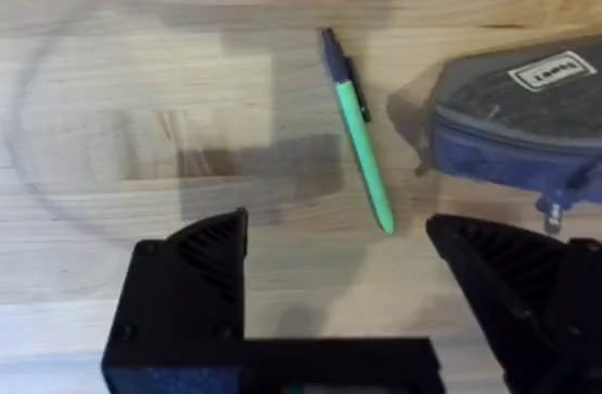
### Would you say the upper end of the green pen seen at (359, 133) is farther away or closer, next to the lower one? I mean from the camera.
Closer

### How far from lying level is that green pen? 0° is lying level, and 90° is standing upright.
2°

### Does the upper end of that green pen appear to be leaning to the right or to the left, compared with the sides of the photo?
Left

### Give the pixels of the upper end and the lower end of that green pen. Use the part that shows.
(329, 27) and (388, 234)

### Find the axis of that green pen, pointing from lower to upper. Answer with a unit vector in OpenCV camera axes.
x=-0.31, y=-0.90, z=-0.31

